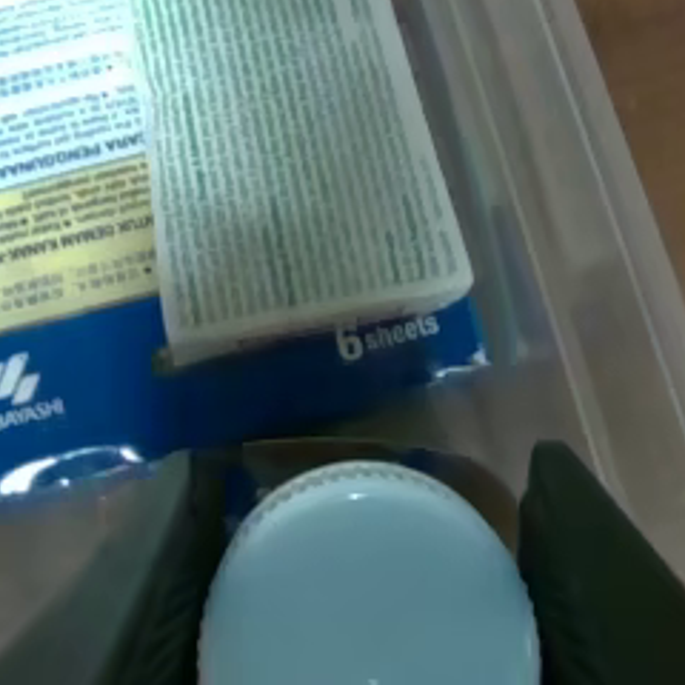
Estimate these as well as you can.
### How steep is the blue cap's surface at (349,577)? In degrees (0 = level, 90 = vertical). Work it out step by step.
Normal (right, down, forward): x=0.04, y=-0.27, z=-0.96
Up: x=0.02, y=-0.14, z=-0.99
Result: 7°

